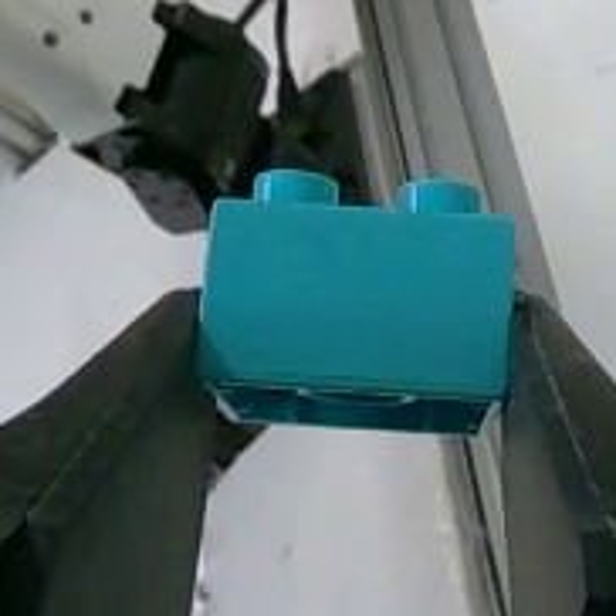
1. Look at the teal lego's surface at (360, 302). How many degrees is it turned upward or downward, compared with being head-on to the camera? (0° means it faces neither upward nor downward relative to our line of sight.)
up by 7 degrees
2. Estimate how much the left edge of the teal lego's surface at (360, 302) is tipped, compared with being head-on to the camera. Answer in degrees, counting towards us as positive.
-1
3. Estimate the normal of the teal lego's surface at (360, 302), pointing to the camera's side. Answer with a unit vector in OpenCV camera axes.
[-0.06, -0.12, -0.99]
